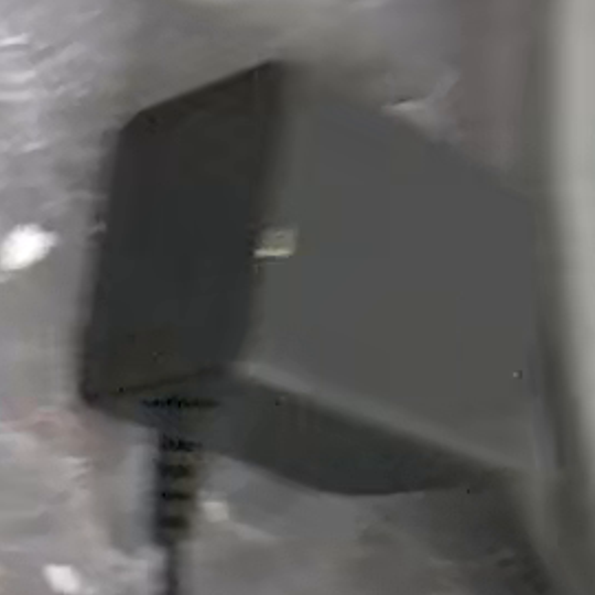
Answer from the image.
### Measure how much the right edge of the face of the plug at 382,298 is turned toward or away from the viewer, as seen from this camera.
away by 53 degrees

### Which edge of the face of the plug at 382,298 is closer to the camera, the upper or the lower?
lower

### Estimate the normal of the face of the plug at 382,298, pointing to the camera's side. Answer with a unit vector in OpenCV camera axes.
[0.76, -0.13, -0.63]

